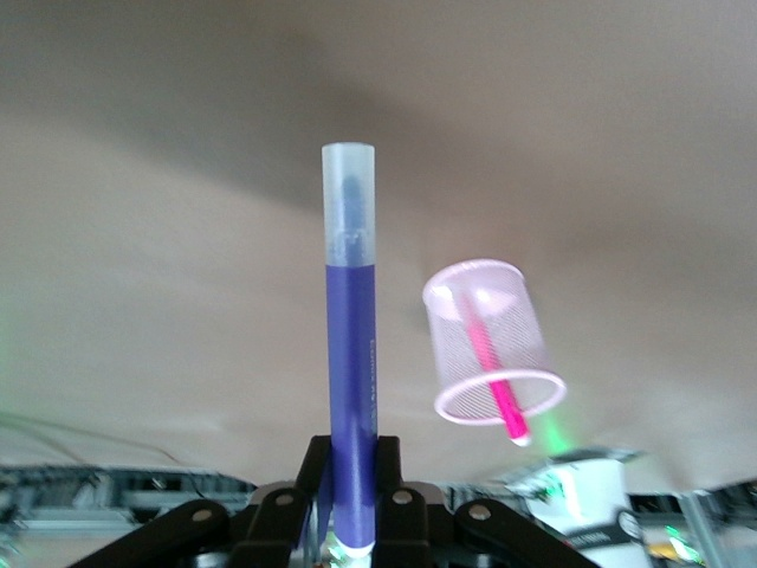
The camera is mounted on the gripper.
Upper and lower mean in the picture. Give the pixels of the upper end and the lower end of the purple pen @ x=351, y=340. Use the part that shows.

x=347, y=143 and x=356, y=556

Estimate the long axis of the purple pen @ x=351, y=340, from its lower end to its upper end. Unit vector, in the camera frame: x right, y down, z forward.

(-0.02, -0.99, -0.11)

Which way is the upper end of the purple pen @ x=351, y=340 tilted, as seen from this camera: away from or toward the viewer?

Toward

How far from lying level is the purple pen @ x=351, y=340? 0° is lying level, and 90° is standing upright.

47°

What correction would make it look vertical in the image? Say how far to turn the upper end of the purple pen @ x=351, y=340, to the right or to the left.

Turn it right by 1°

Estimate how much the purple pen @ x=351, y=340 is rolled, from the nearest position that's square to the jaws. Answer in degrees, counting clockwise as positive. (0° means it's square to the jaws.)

0

